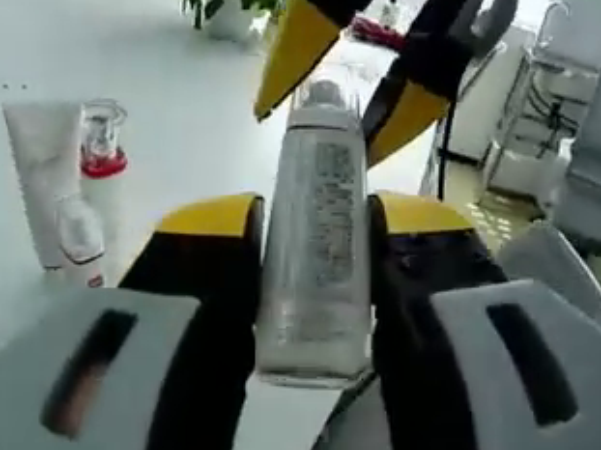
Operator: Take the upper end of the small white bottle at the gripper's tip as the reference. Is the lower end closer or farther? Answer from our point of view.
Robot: closer
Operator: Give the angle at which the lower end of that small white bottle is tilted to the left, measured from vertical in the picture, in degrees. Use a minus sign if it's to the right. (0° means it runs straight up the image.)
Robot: 5
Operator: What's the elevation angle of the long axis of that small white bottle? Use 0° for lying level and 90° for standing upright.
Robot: 15 degrees
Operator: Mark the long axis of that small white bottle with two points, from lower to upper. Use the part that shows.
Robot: x=305, y=386 and x=330, y=76
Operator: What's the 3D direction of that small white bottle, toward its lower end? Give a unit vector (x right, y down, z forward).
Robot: x=-0.09, y=0.82, z=-0.57
